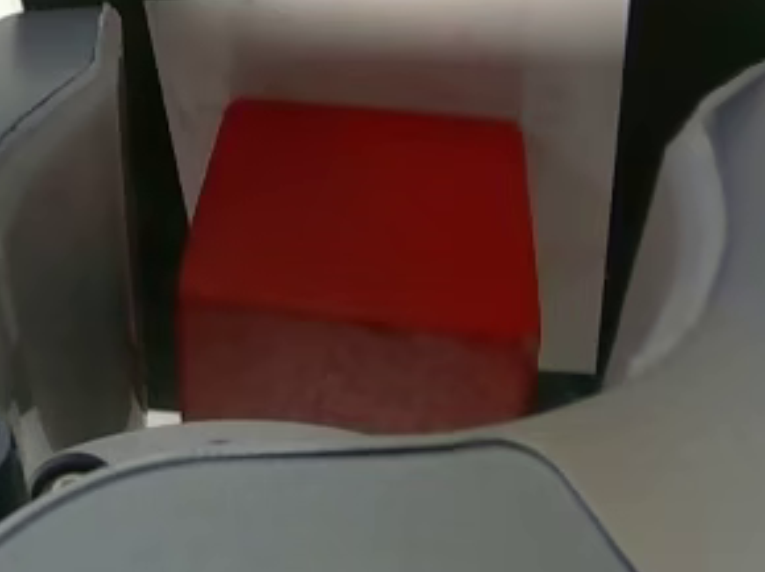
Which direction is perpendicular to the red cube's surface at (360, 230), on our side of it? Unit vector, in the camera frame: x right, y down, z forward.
x=0.06, y=-0.68, z=-0.73
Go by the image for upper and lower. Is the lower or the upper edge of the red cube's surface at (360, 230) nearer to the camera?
Lower
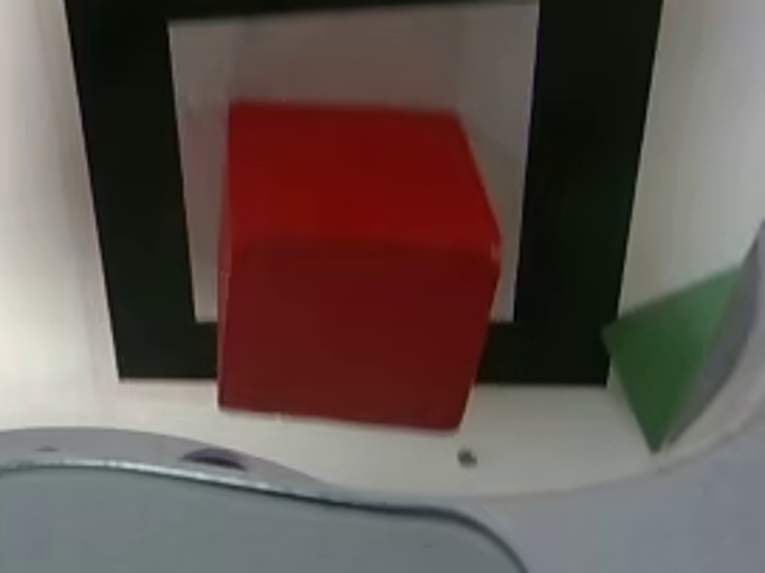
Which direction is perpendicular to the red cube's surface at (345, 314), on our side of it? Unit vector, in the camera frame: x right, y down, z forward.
x=0.08, y=0.64, z=-0.77
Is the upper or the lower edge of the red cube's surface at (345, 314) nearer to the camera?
Upper
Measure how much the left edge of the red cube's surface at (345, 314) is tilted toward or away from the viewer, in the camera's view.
4° toward
